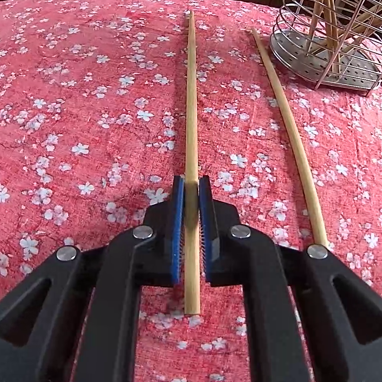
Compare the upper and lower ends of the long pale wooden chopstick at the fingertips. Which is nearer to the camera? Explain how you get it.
Ends: upper column 191, row 11; lower column 191, row 314
Axis, lower to upper (right, down, forward): [0.00, -0.92, 0.39]
Result: Lower.
